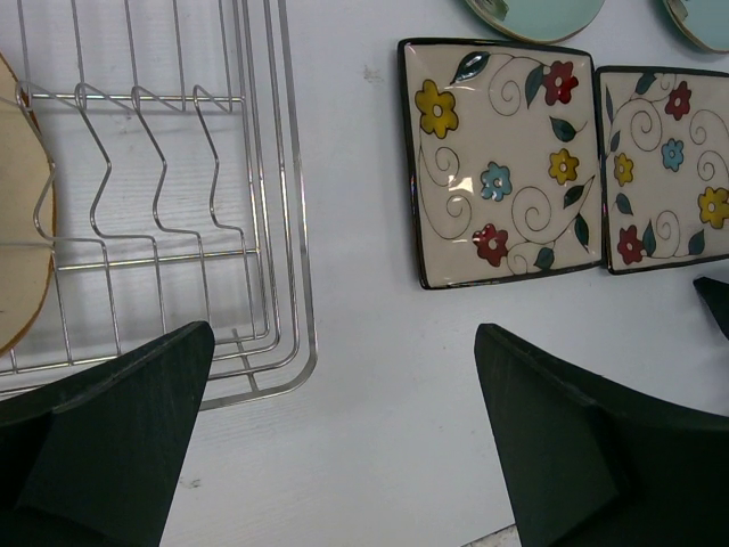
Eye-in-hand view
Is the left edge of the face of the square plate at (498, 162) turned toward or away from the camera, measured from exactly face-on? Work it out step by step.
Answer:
Normal (right, down, forward): [0.35, 0.02, -0.94]
Result: Toward the camera
